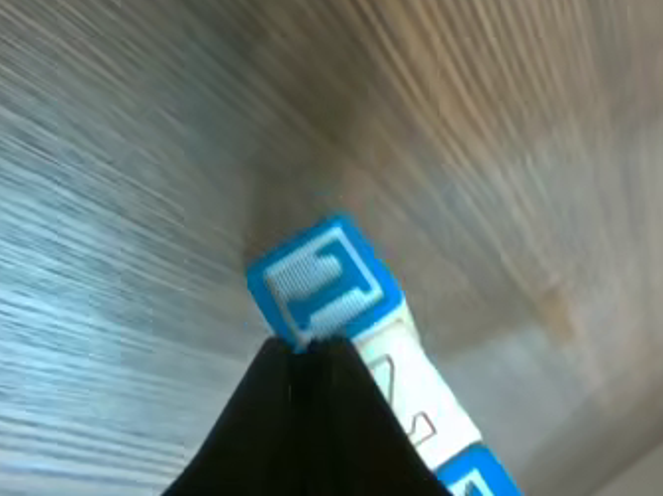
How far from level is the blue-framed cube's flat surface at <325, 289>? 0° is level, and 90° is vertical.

89°

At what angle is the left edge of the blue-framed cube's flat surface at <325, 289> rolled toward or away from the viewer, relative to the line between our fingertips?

away from the viewer by 16°

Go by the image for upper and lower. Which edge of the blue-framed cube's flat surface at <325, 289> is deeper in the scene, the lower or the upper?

the upper edge

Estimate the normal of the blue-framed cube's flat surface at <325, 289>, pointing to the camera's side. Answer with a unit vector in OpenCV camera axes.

x=-0.24, y=-0.45, z=-0.86

